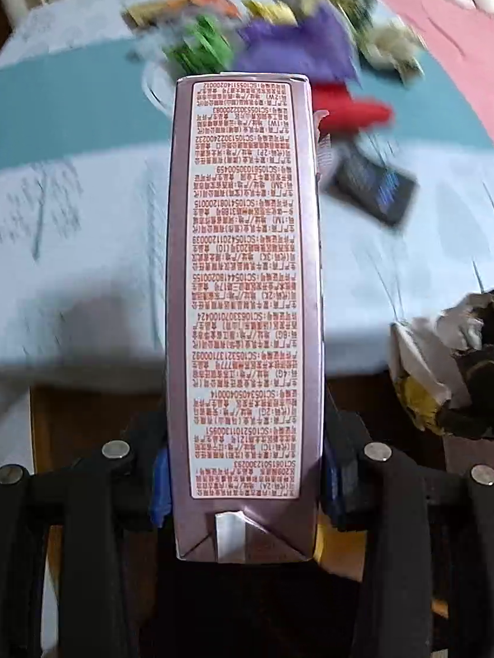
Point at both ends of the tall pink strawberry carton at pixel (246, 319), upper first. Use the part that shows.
(245, 72) and (246, 564)
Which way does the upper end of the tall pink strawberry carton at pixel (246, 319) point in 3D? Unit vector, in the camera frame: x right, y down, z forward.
[0.00, -1.00, -0.02]
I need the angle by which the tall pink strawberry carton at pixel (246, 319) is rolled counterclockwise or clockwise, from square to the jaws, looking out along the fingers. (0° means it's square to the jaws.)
0 deg
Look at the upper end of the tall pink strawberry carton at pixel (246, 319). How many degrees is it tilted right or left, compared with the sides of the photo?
0 deg
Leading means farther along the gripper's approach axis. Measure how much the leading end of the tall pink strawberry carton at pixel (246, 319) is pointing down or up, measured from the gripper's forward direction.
69 deg up
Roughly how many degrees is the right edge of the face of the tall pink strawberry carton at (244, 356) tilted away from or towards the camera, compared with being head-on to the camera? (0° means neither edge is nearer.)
1 deg away
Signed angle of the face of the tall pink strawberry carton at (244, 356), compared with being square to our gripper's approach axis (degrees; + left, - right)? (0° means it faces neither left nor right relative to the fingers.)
0
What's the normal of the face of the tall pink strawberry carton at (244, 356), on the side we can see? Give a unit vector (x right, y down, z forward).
[0.02, 0.02, -1.00]
